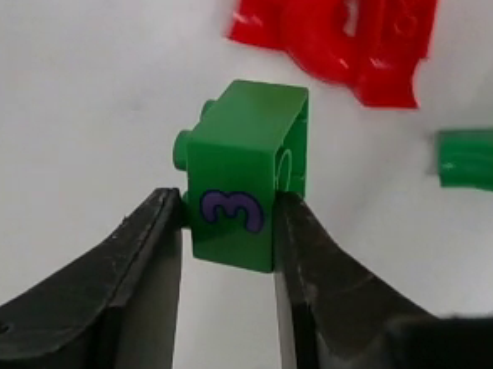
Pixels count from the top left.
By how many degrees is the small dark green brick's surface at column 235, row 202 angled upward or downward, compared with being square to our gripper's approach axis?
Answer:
upward by 25°
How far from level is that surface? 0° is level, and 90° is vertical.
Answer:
11°
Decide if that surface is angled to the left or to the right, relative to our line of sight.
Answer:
to the left
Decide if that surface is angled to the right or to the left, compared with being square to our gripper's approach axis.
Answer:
to the left
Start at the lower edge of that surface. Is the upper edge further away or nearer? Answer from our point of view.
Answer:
nearer
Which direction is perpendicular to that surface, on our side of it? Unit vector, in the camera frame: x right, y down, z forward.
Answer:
x=-0.32, y=0.49, z=-0.81
